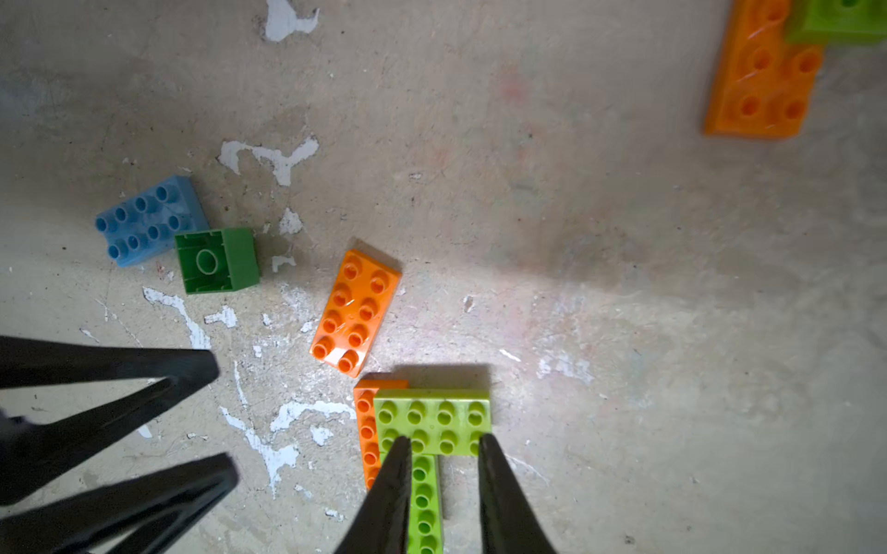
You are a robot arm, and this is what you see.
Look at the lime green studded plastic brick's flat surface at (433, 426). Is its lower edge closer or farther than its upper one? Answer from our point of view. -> farther
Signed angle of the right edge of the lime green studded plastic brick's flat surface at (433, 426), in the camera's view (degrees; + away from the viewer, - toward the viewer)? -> -12
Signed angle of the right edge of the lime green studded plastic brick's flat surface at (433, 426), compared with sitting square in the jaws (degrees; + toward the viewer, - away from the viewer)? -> 9
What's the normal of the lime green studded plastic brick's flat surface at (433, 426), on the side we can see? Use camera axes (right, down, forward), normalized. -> [-0.15, 0.15, -0.98]
